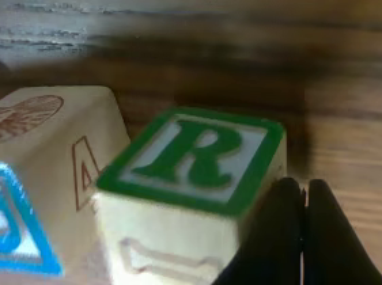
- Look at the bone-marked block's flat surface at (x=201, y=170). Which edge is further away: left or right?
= Left.
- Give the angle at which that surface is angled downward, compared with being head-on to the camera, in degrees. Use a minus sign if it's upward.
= -45
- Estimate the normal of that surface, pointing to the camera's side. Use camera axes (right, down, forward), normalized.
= [-0.16, -0.74, -0.66]
